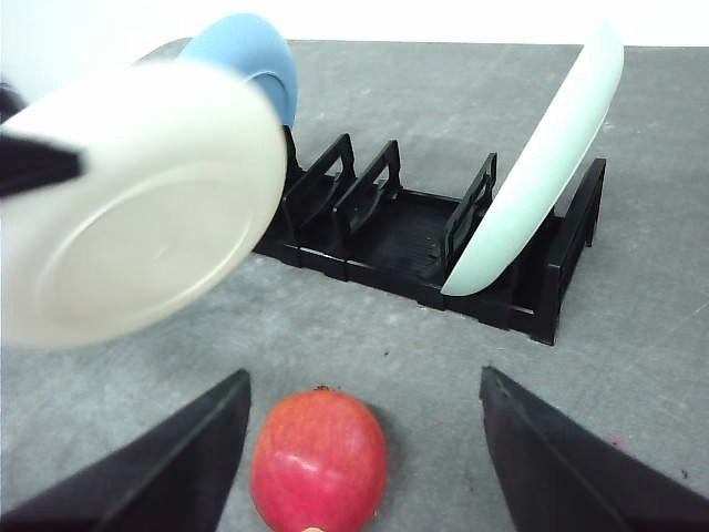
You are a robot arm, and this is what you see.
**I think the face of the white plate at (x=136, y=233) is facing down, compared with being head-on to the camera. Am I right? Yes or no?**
Yes.

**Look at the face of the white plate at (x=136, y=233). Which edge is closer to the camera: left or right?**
Left.

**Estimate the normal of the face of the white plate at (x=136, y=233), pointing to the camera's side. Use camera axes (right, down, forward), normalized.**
(0.70, 0.59, -0.40)

